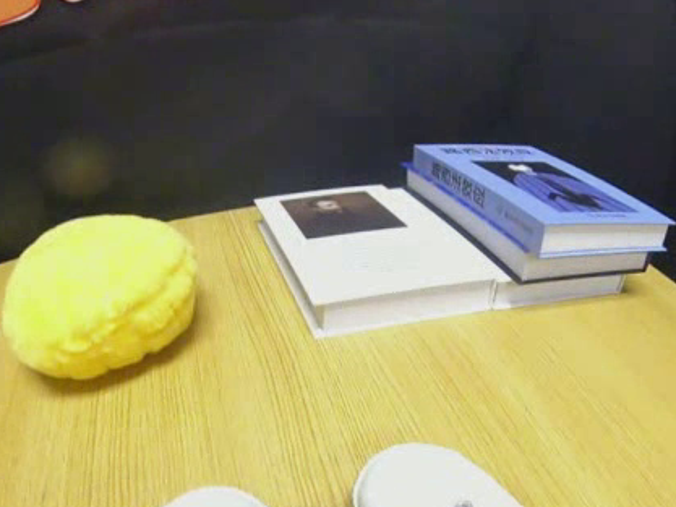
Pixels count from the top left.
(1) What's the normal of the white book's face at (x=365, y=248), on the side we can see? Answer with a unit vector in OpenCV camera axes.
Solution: x=-0.02, y=-0.90, z=-0.45
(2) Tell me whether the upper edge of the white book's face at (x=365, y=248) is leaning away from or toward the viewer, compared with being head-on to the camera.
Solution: Away from the viewer
